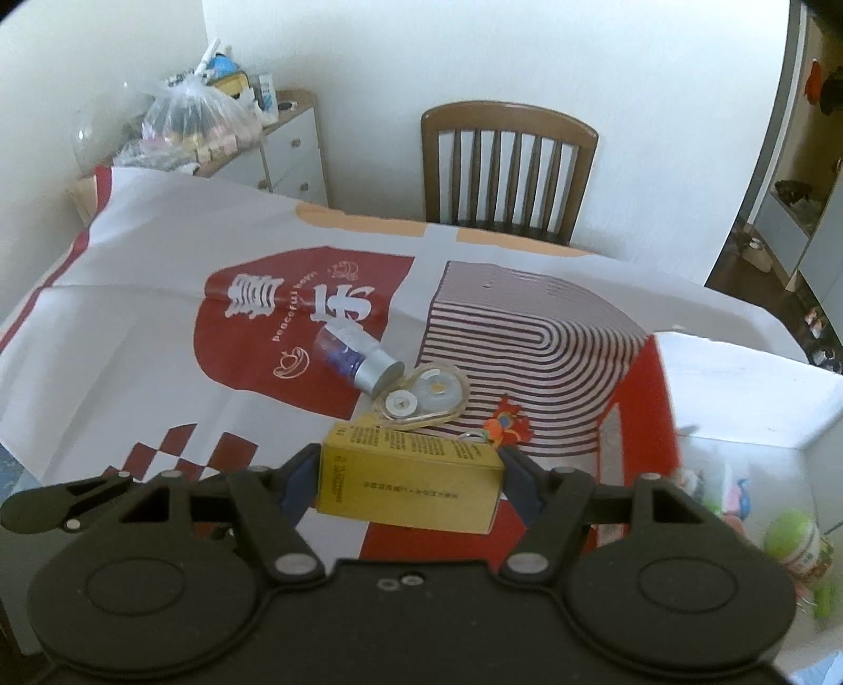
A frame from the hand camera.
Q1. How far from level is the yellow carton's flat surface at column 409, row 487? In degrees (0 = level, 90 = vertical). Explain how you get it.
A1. Normal (right, down, forward): [0.07, 0.12, -0.99]
Up: [-0.01, -0.65, -0.76]
Result: 48°

